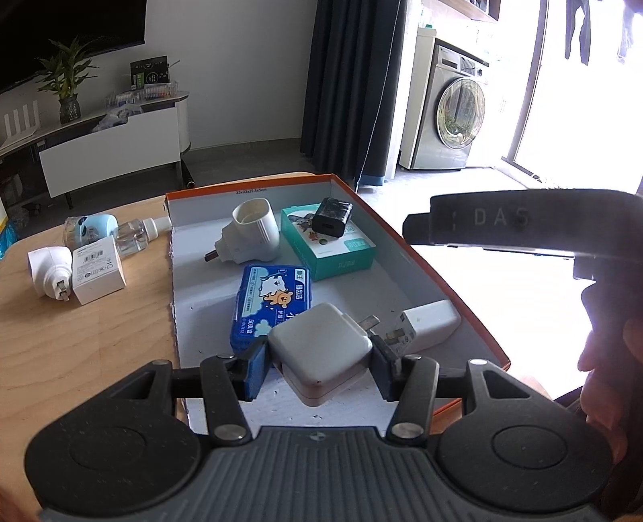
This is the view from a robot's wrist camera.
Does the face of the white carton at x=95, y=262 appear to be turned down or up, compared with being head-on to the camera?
up
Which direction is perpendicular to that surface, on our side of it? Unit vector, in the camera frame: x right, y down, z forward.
(0.09, -0.78, -0.62)
